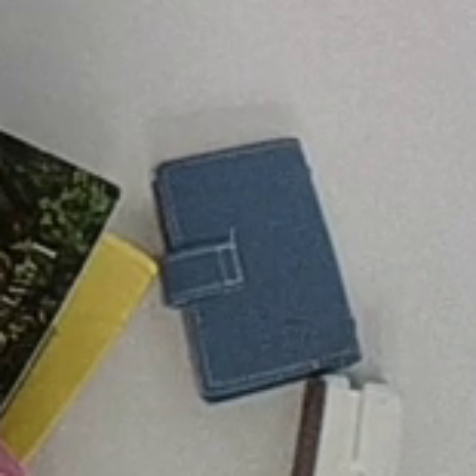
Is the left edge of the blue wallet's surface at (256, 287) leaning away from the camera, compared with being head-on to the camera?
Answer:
No
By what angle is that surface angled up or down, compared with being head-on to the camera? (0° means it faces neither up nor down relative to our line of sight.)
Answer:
19° up
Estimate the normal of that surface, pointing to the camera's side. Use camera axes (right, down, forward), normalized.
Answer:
[0.20, -0.36, -0.91]
